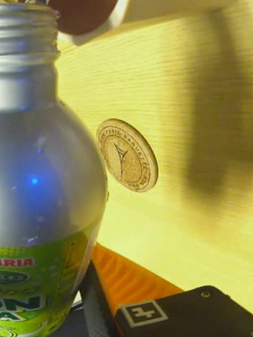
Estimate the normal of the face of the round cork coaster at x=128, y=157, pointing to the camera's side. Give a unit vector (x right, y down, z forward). x=-0.66, y=0.51, z=-0.54
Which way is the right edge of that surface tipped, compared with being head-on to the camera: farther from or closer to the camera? closer
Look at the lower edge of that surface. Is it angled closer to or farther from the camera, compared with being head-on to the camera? farther
